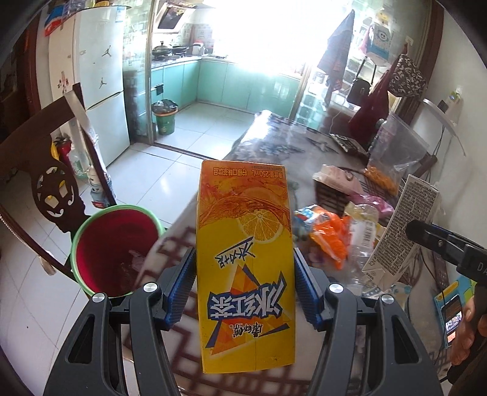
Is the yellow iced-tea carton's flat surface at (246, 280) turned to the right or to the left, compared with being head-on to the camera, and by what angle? right by 9 degrees
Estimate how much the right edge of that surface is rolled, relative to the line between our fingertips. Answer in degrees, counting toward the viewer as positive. -8
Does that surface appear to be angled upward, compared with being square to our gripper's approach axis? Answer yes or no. yes
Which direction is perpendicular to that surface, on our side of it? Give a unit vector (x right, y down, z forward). [0.14, -0.37, -0.92]
